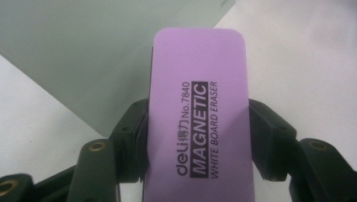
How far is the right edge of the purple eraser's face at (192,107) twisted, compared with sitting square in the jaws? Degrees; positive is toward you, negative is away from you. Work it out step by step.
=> Normal (right, down, forward): (0.01, -0.19, -0.98)
Line between the fingertips: (1.00, 0.00, 0.00)
Result: -1
